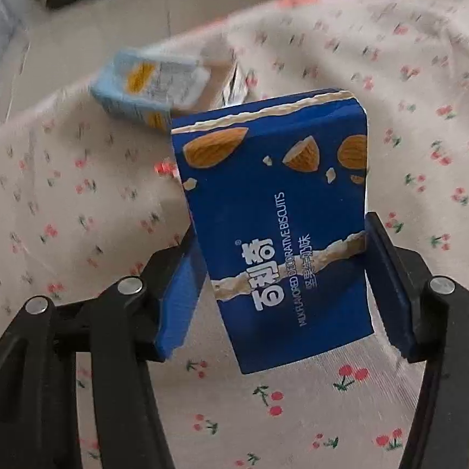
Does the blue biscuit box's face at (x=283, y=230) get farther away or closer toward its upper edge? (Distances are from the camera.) closer
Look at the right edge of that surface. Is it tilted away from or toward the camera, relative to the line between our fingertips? away
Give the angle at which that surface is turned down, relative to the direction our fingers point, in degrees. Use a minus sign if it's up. -6
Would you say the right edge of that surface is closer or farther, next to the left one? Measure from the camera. farther
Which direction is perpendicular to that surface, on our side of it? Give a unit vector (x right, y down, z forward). (0.11, 0.42, -0.90)
